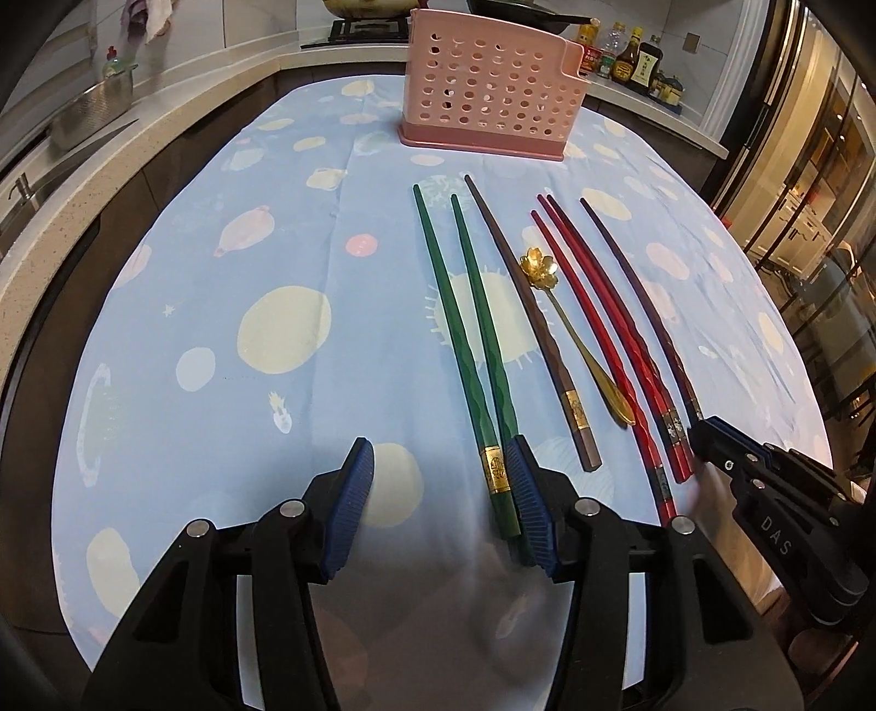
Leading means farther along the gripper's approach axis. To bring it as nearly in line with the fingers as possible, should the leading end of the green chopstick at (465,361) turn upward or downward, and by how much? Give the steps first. Ends: upper (415,185); lower (511,539)
Axis, lower to upper (right, down, forward): [-0.19, -0.84, 0.50]
Fingers: [-0.01, -0.27, 0.96]
Result: Turn it downward by 44°.
